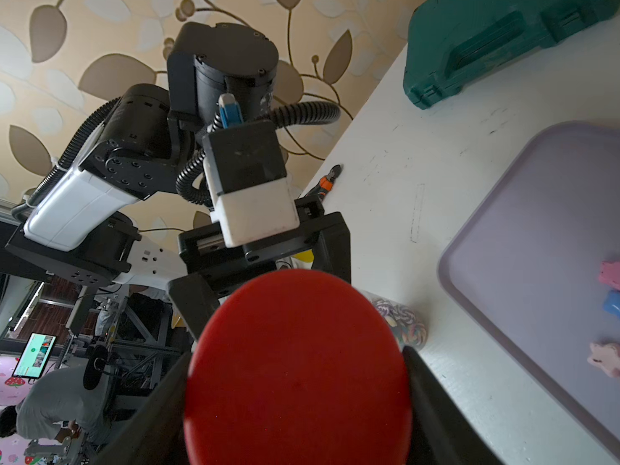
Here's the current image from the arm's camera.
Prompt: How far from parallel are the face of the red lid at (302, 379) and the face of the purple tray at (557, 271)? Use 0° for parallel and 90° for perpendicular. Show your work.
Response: Normal (right, down, forward): (0.02, -0.38, -0.92)
Other normal: (-0.78, -0.32, -0.54)
Result: 53°

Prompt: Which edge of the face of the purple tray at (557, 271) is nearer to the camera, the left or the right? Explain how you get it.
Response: Normal (right, down, forward): (-0.78, -0.32, -0.54)
Result: Right

